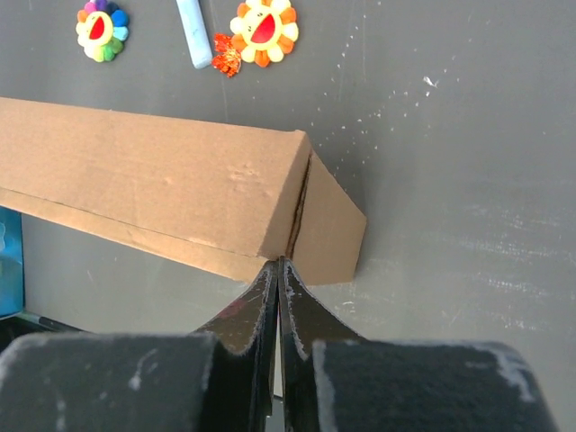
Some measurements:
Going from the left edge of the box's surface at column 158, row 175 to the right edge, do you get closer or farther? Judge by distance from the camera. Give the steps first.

Normal (right, down, forward): [-0.25, -0.40, -0.88]
Result: Closer.

